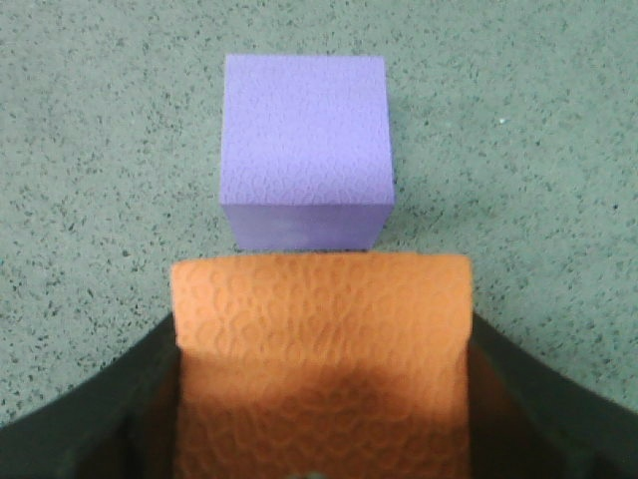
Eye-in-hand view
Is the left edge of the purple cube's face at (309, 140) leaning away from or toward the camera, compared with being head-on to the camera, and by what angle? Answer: toward the camera by 1 degree
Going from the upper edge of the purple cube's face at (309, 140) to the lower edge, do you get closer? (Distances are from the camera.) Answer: yes
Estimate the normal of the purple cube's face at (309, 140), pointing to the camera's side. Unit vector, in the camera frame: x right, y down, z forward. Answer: (0.03, -0.28, -0.96)
